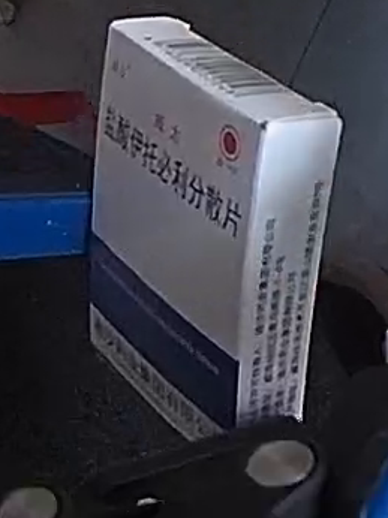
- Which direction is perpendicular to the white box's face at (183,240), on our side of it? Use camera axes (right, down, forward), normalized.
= x=-0.81, y=0.19, z=-0.55
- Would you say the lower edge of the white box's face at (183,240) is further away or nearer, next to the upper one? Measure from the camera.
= further away
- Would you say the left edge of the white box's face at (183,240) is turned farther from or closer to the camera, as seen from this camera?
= farther
